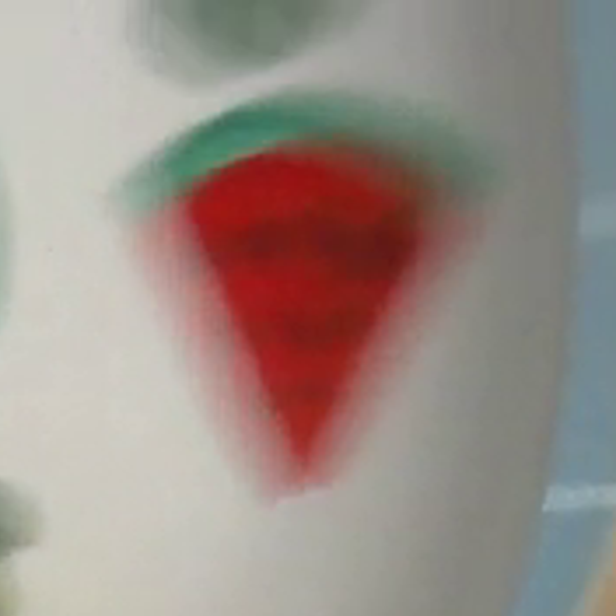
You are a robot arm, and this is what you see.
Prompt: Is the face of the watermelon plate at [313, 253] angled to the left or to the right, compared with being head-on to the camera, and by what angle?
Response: 25 deg to the left

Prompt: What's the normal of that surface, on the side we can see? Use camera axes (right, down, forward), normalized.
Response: [-0.43, 0.01, -0.90]

